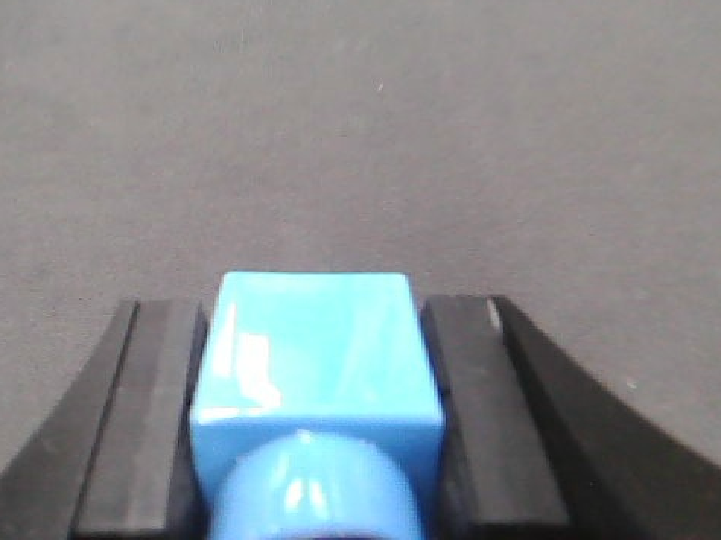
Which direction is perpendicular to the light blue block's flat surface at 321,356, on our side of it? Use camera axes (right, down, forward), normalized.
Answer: x=0.04, y=-0.76, z=-0.65
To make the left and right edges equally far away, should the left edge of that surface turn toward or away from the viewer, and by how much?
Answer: Turn it away from the viewer by 1°.
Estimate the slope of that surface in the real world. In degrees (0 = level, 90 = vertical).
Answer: 18°.
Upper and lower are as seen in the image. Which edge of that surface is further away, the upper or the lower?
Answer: The upper edge.
